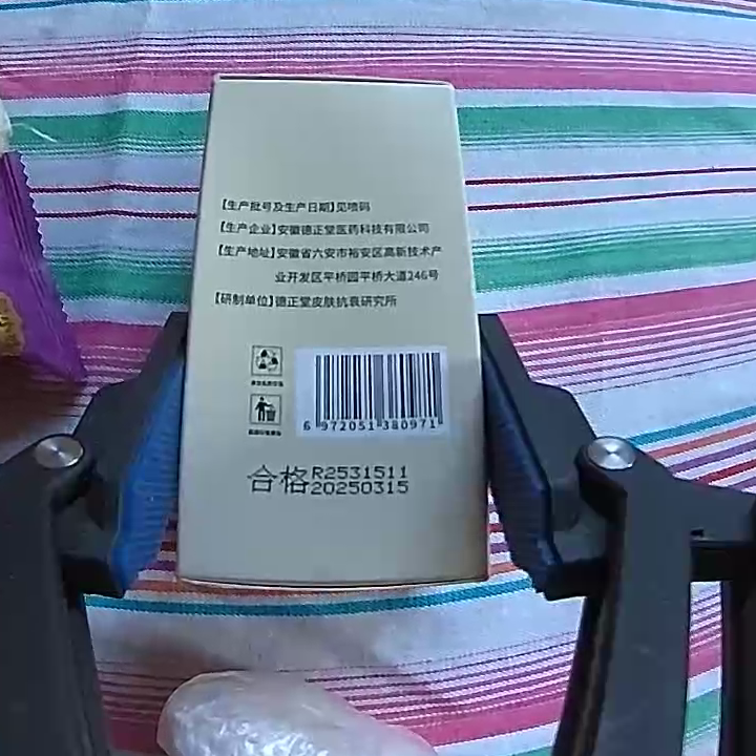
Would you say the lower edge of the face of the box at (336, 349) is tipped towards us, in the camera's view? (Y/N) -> Y
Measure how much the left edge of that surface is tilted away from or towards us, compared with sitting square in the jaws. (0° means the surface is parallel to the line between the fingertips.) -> 1° towards us
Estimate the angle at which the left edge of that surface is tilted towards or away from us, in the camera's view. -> 1° towards us
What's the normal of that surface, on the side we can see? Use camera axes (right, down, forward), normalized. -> [0.09, -0.18, -0.98]
